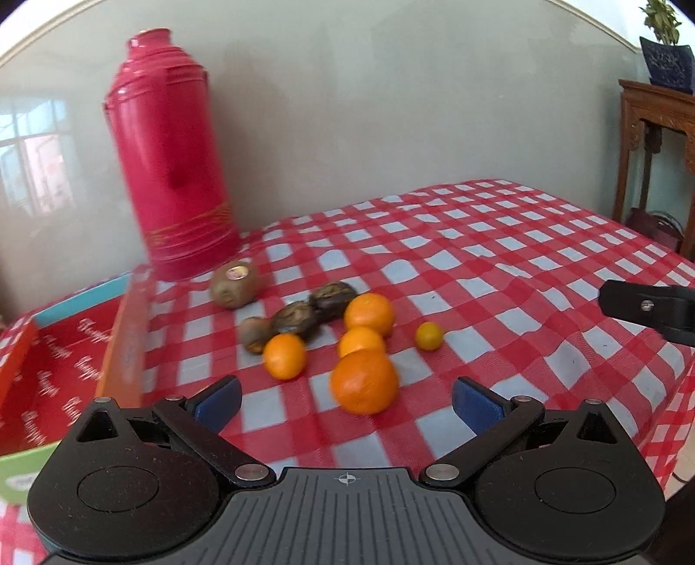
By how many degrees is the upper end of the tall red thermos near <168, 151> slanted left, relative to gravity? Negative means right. -2
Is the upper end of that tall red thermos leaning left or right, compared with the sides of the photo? Left.
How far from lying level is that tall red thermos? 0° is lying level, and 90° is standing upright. 88°.
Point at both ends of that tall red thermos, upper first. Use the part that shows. <151, 29> and <202, 273>
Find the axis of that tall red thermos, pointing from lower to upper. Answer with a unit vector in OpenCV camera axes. (-0.10, -0.86, -0.50)
